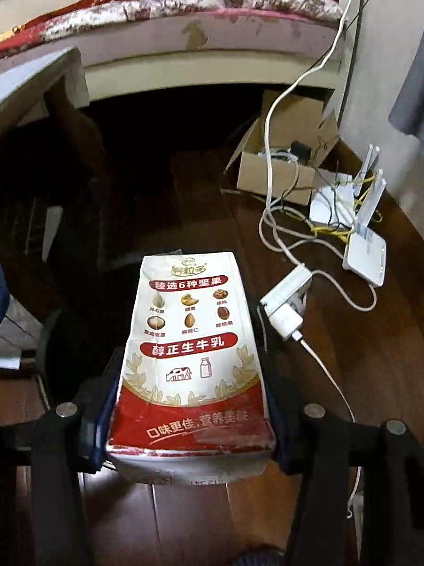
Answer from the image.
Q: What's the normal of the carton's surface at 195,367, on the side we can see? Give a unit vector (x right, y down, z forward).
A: x=-0.03, y=-0.79, z=-0.61
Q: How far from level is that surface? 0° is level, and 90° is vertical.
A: 19 degrees
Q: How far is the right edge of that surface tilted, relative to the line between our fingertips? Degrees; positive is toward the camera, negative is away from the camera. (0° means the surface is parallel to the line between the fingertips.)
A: 5
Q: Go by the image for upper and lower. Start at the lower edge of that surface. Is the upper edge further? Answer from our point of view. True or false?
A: true
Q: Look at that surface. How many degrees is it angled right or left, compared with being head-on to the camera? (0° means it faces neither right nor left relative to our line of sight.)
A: left by 5 degrees
